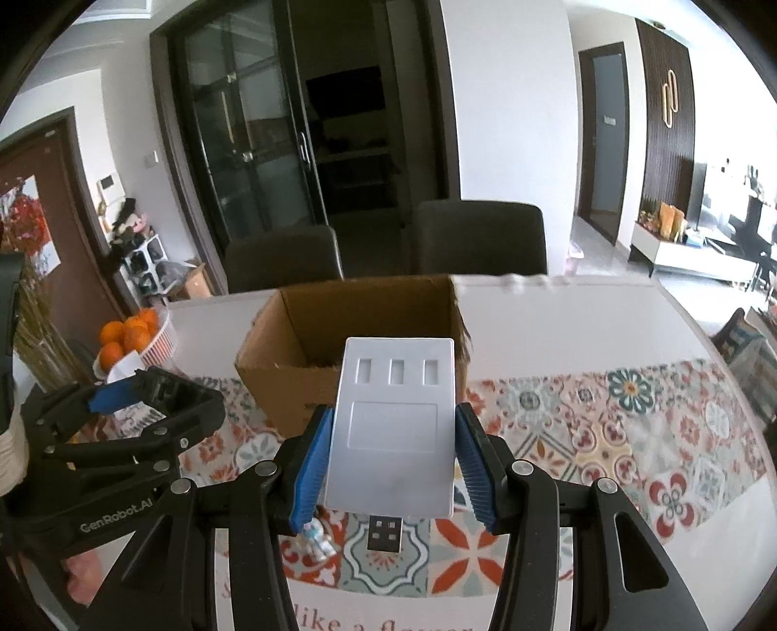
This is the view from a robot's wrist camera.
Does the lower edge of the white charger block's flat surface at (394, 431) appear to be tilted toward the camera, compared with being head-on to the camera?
Yes.
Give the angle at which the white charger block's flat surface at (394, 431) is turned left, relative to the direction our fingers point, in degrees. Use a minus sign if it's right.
6
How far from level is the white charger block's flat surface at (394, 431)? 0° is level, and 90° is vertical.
21 degrees.
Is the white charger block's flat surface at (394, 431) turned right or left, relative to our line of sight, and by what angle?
4 degrees left.
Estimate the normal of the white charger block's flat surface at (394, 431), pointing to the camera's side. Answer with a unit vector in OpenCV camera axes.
x=-0.09, y=-0.53, z=-0.84
